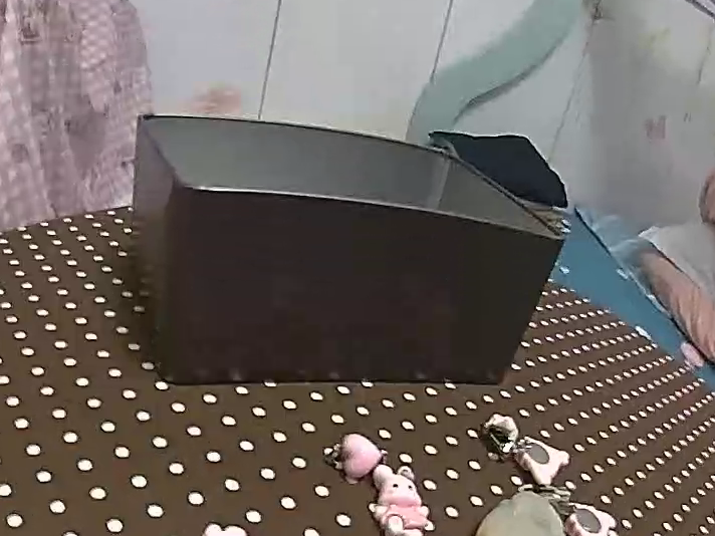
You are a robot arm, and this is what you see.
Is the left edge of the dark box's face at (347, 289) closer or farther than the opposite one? closer
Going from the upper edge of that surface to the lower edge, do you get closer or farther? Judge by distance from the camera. farther
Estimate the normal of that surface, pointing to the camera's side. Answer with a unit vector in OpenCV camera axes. (0.38, 0.48, -0.79)
